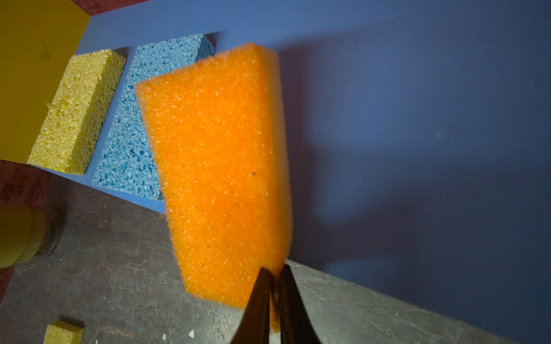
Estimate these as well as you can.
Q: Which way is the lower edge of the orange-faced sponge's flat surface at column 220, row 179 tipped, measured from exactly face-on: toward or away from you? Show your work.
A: Normal (right, down, forward): x=-0.35, y=0.16, z=-0.92
Result: Away from me
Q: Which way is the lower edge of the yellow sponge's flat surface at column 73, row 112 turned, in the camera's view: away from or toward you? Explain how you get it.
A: Normal (right, down, forward): x=-0.33, y=-0.22, z=-0.92
Result: Toward me
